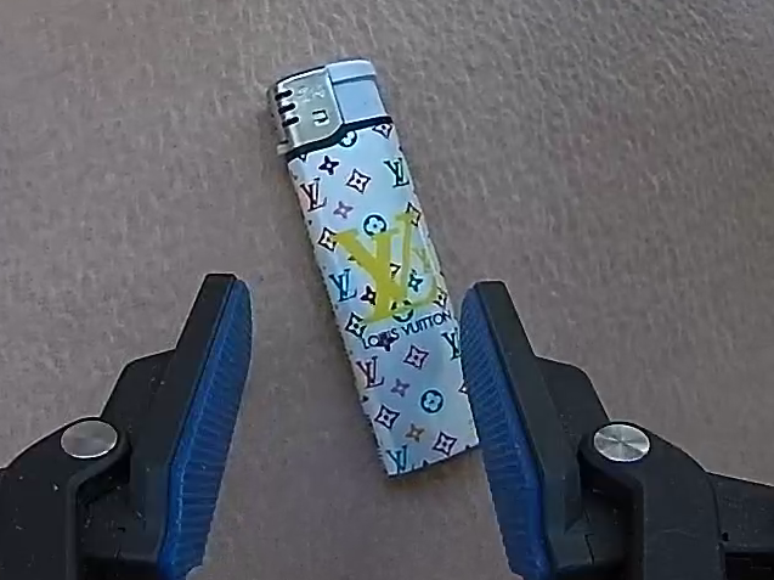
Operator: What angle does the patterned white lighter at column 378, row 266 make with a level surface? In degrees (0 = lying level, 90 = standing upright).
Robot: 0 deg
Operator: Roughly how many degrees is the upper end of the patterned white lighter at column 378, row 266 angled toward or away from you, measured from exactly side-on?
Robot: 2 deg away from me
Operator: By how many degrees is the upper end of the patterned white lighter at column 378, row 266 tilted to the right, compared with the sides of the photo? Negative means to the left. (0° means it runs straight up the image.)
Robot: -18
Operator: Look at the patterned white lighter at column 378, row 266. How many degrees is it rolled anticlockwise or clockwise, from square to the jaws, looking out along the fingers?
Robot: 21 deg anticlockwise
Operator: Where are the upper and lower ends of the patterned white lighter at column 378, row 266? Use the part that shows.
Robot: column 314, row 68 and column 443, row 462
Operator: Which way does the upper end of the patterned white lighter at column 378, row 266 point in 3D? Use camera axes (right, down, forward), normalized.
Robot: (-0.31, -0.95, 0.00)
